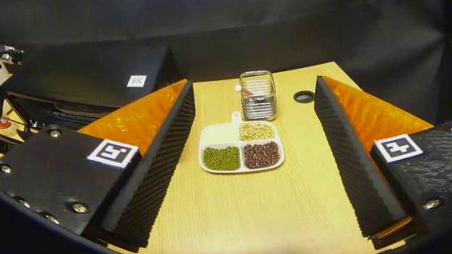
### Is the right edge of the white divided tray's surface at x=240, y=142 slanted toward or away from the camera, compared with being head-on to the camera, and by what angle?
7 degrees toward the camera.

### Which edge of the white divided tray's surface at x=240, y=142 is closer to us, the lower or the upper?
The lower edge.

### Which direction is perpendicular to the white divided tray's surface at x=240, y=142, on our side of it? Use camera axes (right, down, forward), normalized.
(-0.13, -0.64, -0.76)

